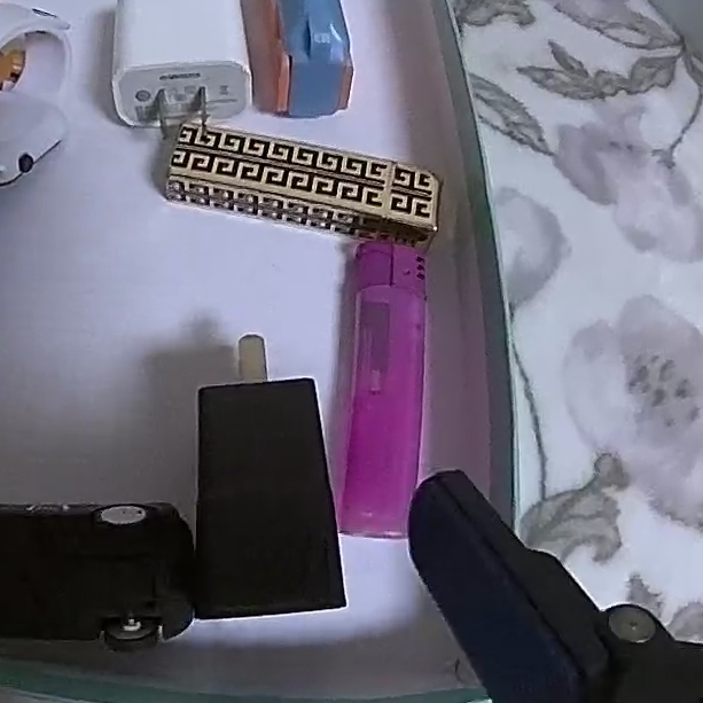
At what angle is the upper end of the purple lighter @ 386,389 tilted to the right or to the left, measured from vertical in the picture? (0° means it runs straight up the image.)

To the right by 3°

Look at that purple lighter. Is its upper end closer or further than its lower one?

Further

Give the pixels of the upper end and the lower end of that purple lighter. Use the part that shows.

390,241 and 374,536

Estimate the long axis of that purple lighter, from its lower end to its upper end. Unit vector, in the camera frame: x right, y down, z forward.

[0.05, -0.95, 0.31]

